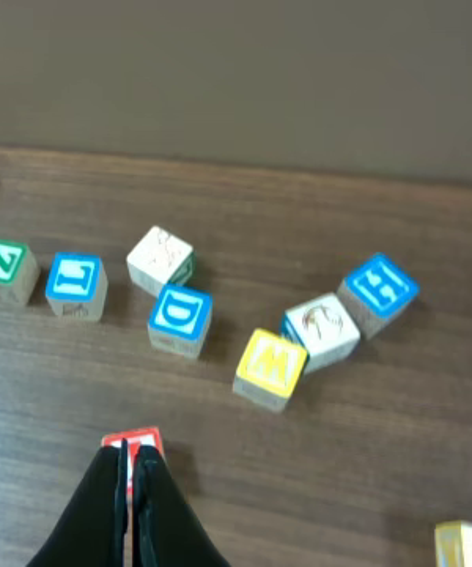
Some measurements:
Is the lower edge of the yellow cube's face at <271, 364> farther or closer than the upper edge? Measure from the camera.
closer
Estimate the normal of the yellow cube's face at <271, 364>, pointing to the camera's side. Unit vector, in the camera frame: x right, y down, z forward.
(0.05, -0.47, -0.88)
